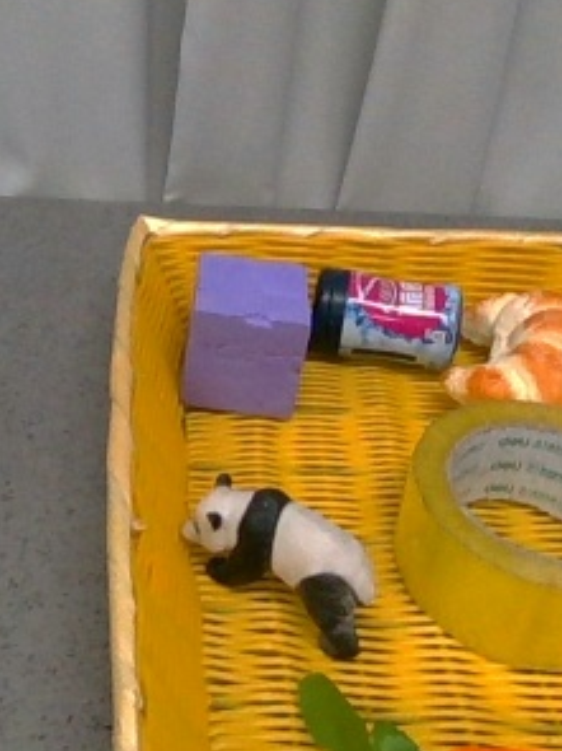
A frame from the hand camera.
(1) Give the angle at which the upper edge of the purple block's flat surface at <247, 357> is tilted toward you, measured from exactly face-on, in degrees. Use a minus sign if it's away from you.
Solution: 37
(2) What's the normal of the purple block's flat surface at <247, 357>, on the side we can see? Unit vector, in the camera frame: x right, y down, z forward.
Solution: (0.04, 0.62, -0.79)
